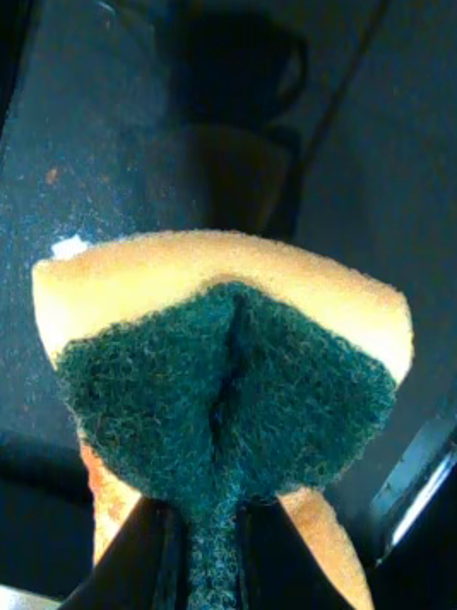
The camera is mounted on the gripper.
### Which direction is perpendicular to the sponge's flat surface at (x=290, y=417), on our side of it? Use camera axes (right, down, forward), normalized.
(0.11, 0.06, -0.99)

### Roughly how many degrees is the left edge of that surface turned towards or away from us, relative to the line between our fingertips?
Towards by 4°.

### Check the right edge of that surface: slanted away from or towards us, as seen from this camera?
Away.

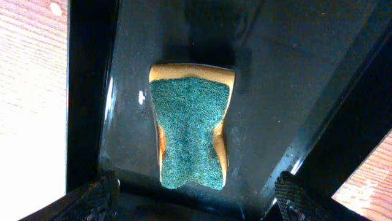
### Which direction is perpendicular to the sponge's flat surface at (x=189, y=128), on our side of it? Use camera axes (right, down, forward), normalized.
(-0.09, 0.37, -0.92)

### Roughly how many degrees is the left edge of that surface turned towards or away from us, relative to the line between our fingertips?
Away by 4°.

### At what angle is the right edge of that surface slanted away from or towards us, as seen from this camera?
Towards by 8°.

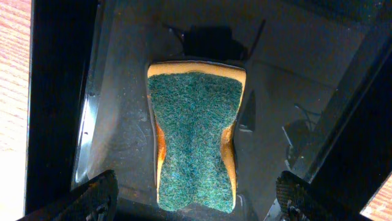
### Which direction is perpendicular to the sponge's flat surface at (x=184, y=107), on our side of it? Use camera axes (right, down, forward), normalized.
(-0.08, 0.25, -0.97)

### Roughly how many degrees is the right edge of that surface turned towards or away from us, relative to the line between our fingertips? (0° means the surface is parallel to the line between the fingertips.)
Towards by 3°.

